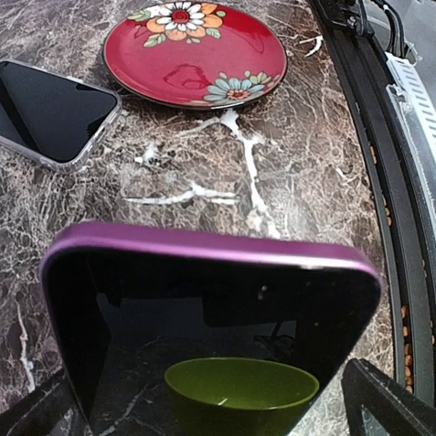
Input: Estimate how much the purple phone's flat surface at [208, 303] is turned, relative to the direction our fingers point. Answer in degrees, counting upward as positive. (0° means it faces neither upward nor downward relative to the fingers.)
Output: -7
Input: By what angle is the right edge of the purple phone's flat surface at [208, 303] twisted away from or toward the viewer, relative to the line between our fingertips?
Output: Away by 1 degree
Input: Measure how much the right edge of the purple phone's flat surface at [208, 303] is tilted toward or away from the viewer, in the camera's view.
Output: 0 degrees
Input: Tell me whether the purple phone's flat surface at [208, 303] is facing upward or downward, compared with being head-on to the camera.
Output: Down
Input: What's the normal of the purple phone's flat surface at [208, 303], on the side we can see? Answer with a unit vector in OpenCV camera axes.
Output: (0.03, 0.52, -0.86)
